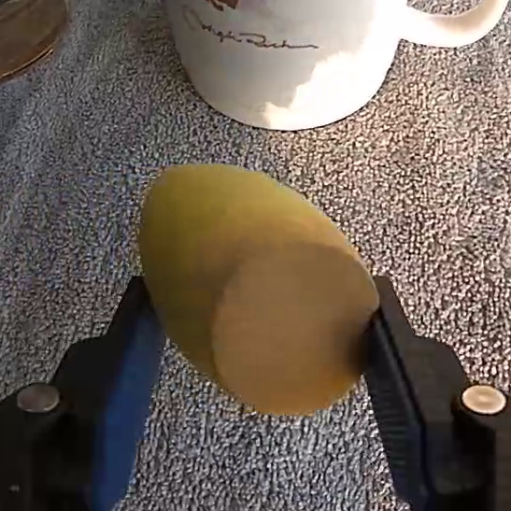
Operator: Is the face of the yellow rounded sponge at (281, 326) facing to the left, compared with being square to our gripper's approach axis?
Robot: No.
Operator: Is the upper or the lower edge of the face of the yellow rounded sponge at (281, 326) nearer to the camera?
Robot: Upper.
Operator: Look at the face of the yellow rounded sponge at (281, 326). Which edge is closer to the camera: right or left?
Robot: Left.
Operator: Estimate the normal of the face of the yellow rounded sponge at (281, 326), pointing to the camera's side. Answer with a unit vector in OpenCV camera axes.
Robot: [0.31, 0.25, -0.92]
